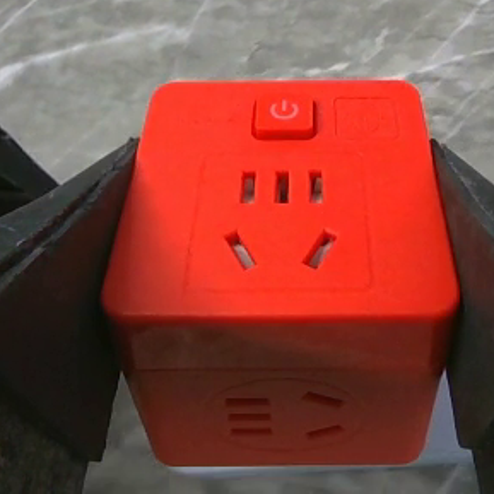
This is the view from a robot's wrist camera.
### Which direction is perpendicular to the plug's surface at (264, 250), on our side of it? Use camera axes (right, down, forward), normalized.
(-0.07, -0.59, -0.81)

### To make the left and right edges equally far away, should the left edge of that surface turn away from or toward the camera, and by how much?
turn it 4 degrees toward the camera

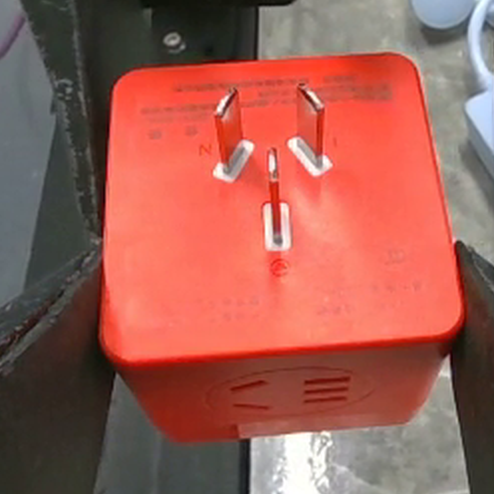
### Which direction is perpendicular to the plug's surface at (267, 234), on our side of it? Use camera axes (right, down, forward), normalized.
(-0.07, -0.45, -0.89)

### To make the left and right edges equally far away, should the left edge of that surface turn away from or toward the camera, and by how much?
turn it 3 degrees toward the camera

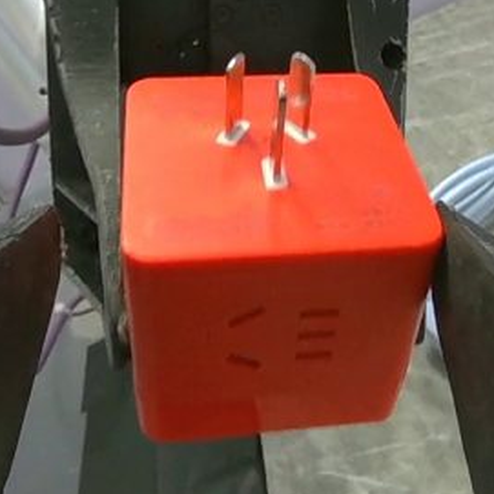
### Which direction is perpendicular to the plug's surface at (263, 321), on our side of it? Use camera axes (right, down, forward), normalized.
(0.09, 0.71, -0.70)

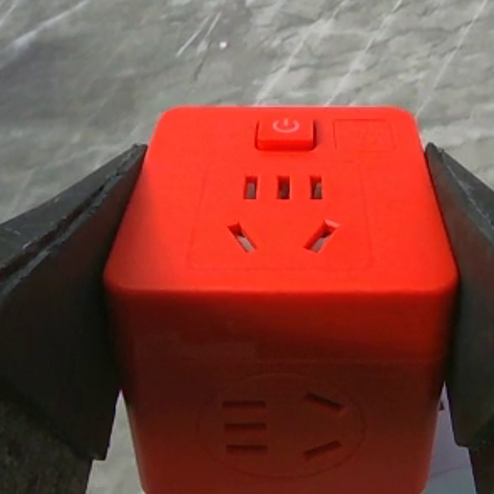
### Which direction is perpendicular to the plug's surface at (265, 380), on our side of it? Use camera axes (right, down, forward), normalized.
(-0.07, 0.58, -0.82)

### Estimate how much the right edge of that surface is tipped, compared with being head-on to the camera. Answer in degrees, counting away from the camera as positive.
-3

